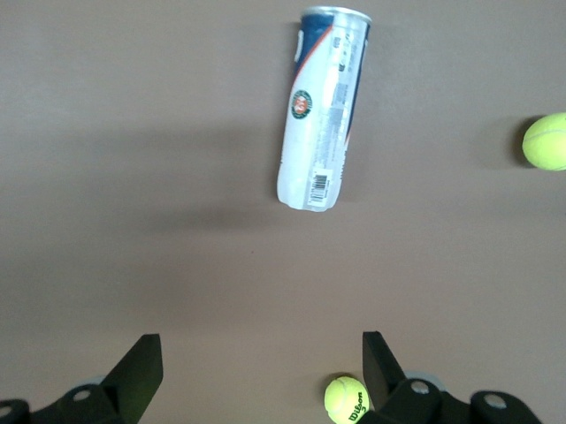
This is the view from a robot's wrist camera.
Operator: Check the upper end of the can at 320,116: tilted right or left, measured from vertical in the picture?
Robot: right
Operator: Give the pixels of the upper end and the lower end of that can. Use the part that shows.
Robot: 338,7 and 305,210
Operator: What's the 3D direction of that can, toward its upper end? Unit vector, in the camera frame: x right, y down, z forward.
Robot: x=0.13, y=-0.94, z=-0.31
